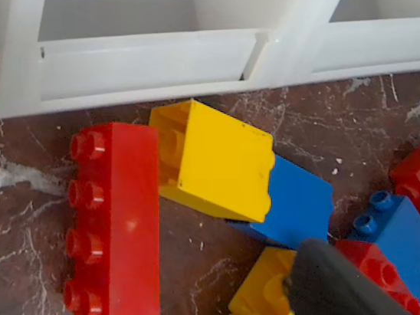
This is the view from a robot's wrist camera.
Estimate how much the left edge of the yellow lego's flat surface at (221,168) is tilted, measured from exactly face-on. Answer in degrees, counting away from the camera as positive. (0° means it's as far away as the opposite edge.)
-36
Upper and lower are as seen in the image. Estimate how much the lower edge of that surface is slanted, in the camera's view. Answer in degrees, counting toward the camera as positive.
1
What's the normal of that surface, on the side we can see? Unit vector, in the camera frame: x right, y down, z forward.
(0.57, -0.02, -0.82)
